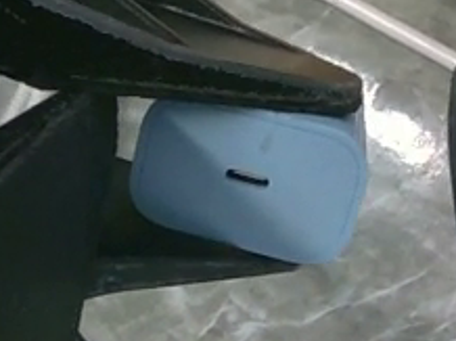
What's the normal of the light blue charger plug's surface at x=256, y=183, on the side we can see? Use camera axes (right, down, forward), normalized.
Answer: [-0.18, 0.40, -0.90]
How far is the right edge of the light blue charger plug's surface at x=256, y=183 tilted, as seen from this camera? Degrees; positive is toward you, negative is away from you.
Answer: 9
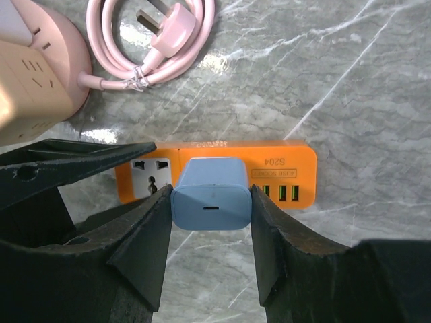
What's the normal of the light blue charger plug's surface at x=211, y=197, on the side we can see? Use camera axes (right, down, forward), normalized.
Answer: [-0.06, 0.32, -0.94]
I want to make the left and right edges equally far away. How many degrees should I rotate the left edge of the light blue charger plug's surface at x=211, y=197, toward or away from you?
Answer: Turn it toward me by 5 degrees
